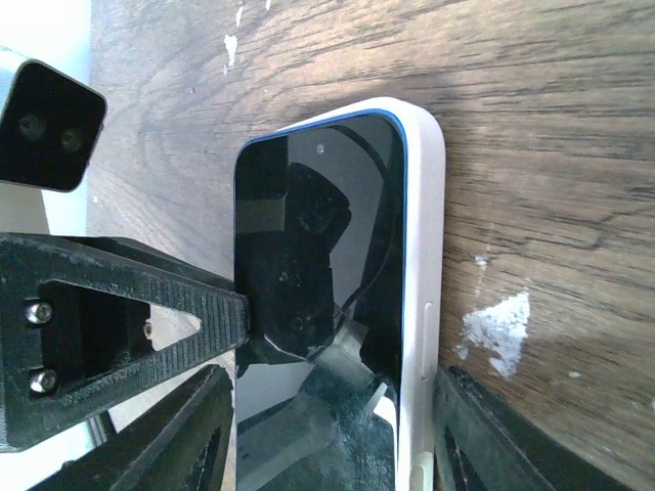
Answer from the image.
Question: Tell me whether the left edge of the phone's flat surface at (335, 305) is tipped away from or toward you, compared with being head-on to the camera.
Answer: away

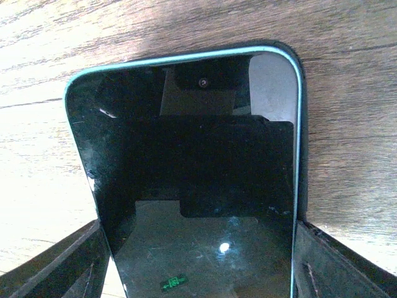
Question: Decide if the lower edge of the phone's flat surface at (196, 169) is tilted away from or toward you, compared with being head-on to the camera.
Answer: away

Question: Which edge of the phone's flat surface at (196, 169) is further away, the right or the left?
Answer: left

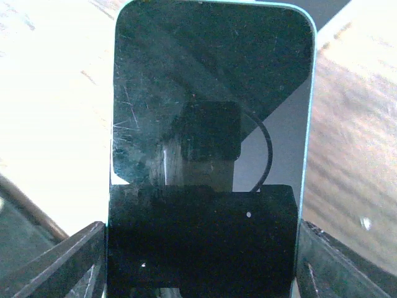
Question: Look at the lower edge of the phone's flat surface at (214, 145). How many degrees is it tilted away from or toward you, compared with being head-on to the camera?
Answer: 3 degrees away

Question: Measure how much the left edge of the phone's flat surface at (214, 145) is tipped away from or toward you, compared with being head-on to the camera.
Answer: 5 degrees toward

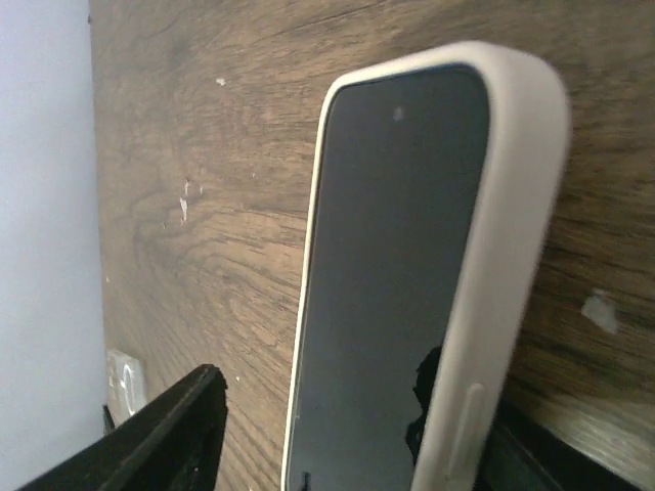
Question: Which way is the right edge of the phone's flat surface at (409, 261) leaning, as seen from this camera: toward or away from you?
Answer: toward

